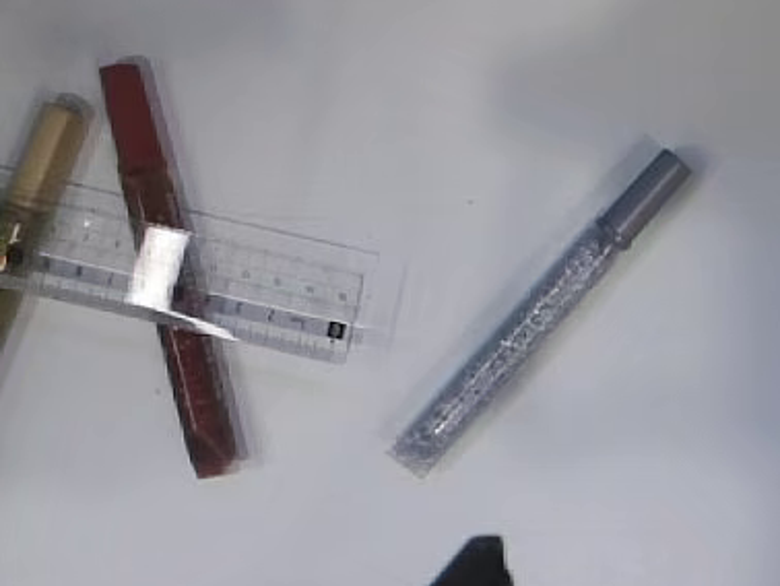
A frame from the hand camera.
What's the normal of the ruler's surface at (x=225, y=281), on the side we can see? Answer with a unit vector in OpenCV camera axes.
[-0.26, -0.01, -0.97]
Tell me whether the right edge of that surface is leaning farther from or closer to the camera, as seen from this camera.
Closer to the camera
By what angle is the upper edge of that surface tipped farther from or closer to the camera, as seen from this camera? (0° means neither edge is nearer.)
Farther from the camera by 1 degree
